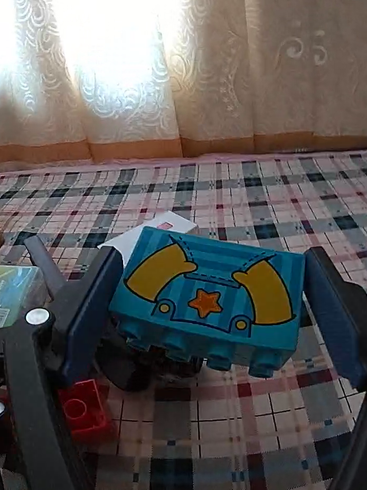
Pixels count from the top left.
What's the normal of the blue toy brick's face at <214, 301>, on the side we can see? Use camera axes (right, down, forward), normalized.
x=-0.06, y=-0.57, z=-0.82
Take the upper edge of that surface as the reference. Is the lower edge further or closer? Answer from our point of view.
closer
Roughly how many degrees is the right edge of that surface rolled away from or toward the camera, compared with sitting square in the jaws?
0°
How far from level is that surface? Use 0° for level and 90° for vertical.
18°
